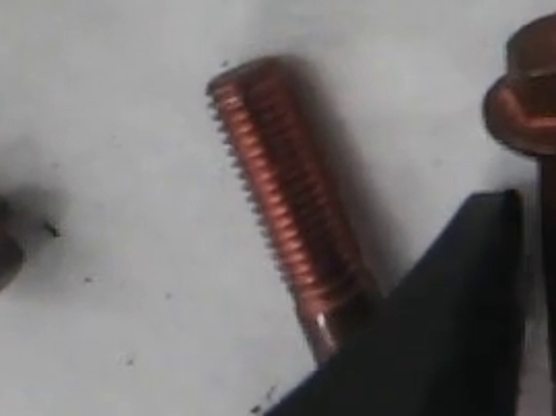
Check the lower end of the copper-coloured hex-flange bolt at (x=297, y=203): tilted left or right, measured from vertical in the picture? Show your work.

Ends: lower (x=352, y=345); upper (x=242, y=66)
Result: right

